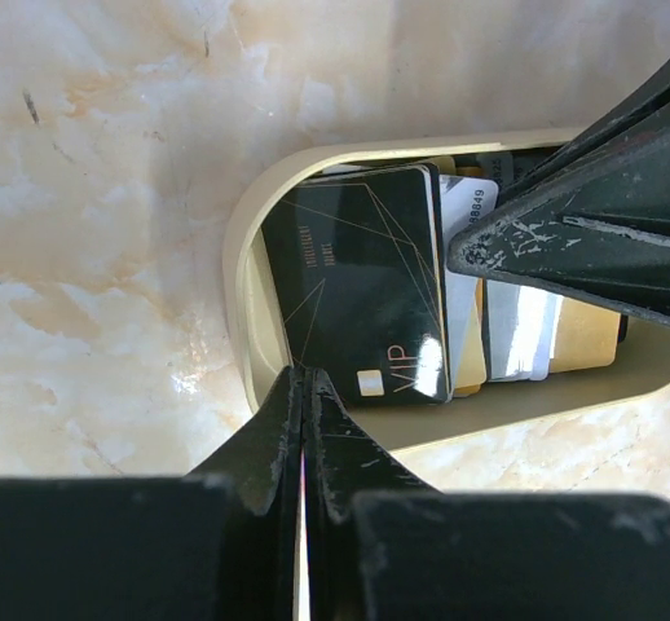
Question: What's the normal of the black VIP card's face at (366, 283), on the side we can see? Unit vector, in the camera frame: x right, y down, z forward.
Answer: x=-0.09, y=0.45, z=-0.89

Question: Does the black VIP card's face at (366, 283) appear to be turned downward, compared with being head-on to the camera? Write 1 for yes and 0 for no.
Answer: 1

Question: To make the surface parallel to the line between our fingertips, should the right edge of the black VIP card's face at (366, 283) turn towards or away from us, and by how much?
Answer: Turn it 8° away from us

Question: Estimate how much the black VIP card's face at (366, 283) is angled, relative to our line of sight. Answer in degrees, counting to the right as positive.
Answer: -2

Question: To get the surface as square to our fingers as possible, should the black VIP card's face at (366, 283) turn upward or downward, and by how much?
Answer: Turn it 23° down

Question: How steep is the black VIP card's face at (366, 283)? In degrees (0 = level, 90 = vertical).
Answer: 24°

